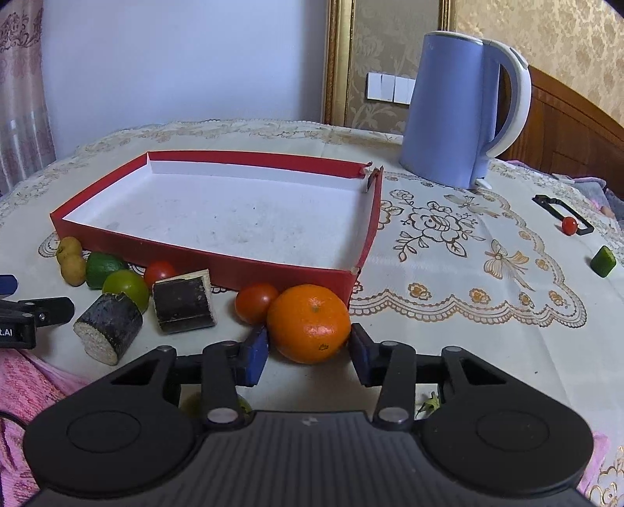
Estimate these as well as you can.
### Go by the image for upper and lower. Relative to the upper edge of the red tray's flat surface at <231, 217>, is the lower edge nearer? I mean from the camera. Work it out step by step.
Normal (right, down, forward): (0.04, -0.78, -0.63)
Result: Yes

